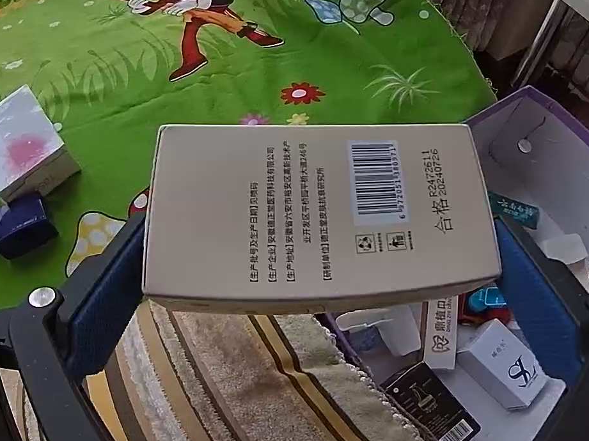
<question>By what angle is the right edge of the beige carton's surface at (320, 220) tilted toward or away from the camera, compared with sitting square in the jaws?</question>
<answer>5° away from the camera</answer>
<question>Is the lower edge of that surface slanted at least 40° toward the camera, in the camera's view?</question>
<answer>no</answer>
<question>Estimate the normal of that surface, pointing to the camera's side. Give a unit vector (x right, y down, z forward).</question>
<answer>[0.03, -0.30, -0.95]</answer>
